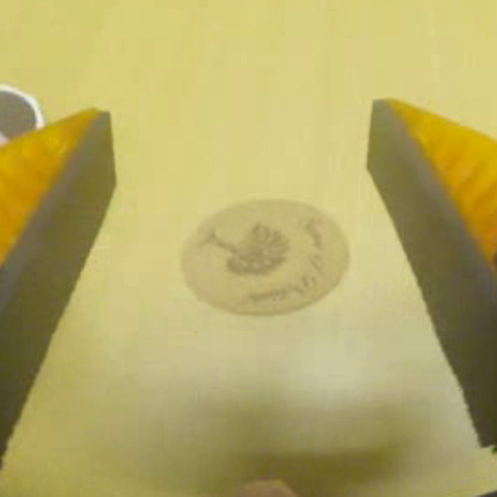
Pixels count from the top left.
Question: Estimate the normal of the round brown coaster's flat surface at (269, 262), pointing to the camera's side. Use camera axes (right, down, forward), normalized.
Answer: (-0.15, -0.39, -0.91)

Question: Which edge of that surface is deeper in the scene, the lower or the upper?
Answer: the upper edge

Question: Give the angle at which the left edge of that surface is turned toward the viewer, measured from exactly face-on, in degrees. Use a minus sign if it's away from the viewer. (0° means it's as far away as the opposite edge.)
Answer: -7

